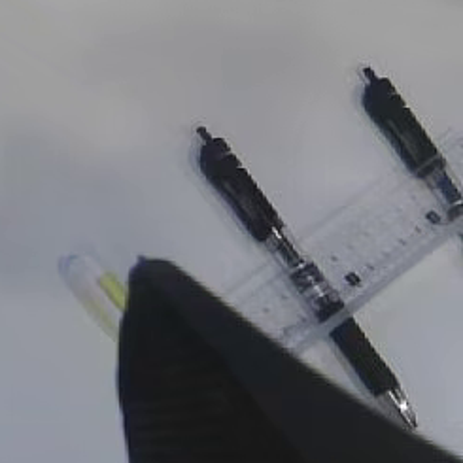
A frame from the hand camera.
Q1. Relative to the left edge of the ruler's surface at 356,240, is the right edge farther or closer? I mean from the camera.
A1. farther

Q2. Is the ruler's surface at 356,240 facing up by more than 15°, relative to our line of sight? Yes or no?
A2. yes

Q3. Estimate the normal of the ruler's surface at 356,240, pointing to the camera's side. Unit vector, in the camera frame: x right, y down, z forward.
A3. [0.17, -0.48, -0.86]

